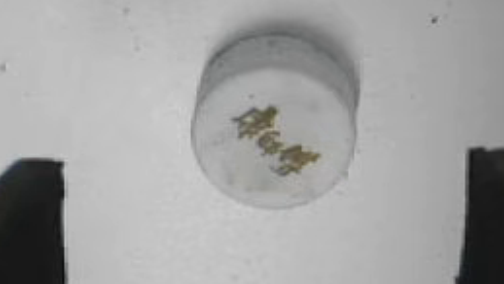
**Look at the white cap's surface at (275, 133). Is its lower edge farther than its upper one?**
yes

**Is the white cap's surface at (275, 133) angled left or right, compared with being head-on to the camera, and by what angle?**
2° left

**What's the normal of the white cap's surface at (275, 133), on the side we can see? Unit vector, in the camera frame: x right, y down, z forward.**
x=-0.05, y=0.49, z=-0.87

